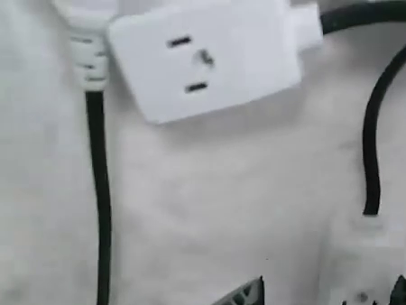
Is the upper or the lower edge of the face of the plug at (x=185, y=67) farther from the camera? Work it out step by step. Normal (right, down, forward): [-0.13, 0.47, -0.87]
Result: Lower
